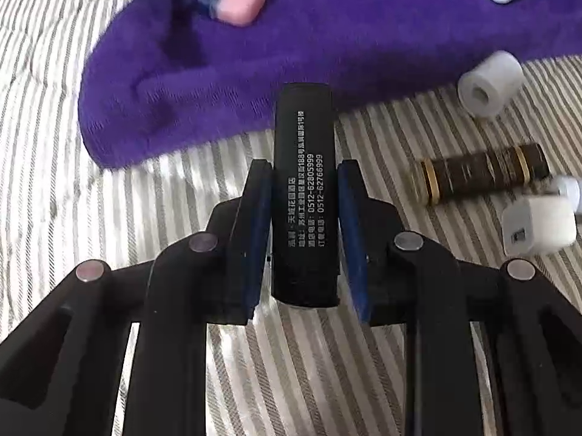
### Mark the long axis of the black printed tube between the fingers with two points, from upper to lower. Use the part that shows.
(304, 83) and (305, 309)

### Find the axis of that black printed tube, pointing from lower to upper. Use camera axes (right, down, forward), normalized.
x=0.01, y=-0.98, z=0.22

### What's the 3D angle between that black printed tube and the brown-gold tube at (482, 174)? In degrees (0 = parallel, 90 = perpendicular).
83 degrees.

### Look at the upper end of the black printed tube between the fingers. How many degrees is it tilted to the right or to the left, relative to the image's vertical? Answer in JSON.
{"direction": "none", "degrees": 0}

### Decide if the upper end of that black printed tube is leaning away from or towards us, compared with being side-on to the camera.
Away.

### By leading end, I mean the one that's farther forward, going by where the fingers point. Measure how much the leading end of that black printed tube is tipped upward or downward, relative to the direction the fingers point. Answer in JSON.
{"direction": "up", "degrees": 40}

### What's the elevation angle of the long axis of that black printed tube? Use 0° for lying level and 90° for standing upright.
2 degrees.

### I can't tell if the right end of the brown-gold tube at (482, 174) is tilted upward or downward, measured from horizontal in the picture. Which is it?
Up.

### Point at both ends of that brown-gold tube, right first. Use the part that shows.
(549, 159) and (415, 187)

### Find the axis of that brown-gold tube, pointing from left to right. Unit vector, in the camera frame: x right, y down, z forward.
x=1.00, y=-0.09, z=0.03

